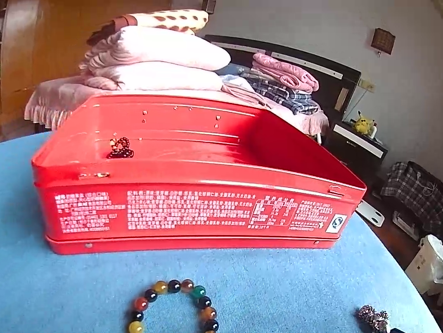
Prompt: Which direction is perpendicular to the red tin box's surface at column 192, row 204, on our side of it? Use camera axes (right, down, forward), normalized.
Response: (0.26, 0.43, -0.86)

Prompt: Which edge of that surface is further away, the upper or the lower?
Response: The lower edge

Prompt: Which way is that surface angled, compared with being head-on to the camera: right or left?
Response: Right

